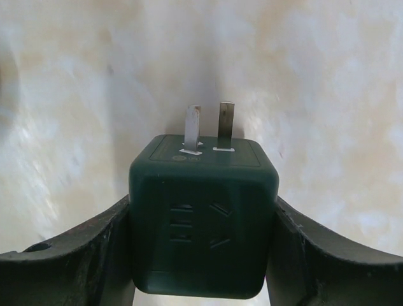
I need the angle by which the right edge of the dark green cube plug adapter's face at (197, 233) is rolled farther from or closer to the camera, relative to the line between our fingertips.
closer to the camera by 1°
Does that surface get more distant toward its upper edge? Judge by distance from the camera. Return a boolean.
false
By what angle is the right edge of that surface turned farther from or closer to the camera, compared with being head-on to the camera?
closer to the camera by 3°
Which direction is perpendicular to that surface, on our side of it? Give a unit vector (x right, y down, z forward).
(-0.03, 0.25, -0.97)
